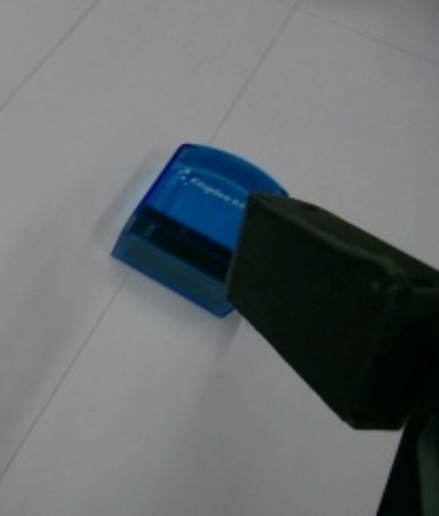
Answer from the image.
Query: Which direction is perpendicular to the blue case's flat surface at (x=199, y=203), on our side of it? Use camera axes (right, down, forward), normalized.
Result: (0.37, -0.45, -0.81)
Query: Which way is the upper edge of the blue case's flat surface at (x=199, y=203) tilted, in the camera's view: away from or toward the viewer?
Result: away
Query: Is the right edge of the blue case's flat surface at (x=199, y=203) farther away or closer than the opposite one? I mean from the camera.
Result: farther away
